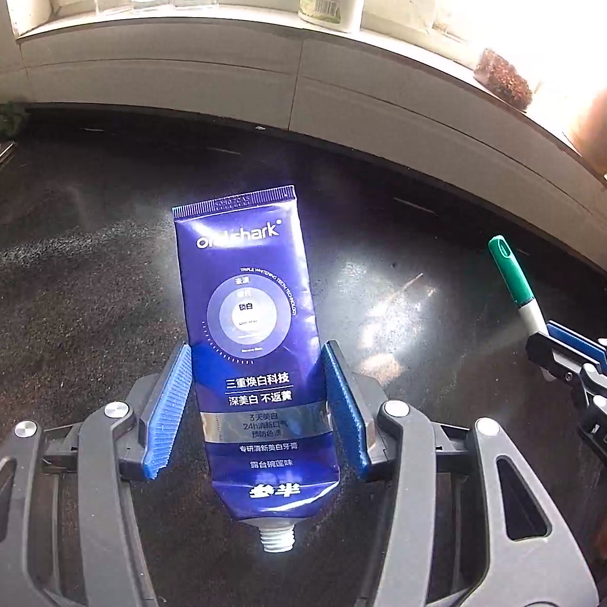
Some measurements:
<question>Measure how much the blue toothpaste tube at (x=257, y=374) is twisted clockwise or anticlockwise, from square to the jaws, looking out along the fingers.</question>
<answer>Anticlockwise by 11°</answer>
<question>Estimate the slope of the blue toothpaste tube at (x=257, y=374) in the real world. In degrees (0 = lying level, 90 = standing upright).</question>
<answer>17°</answer>
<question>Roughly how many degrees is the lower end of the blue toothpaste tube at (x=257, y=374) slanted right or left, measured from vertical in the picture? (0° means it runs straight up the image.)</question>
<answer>Right by 9°</answer>
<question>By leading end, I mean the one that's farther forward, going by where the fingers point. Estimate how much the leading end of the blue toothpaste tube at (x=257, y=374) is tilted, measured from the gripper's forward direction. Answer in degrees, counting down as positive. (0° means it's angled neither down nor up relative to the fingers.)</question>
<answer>-59</answer>
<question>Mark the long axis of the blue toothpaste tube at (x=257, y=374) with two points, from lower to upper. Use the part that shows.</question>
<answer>(x=288, y=550) and (x=228, y=192)</answer>
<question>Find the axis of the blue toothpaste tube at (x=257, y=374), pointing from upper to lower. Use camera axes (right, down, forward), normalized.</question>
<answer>(0.19, 0.97, -0.14)</answer>
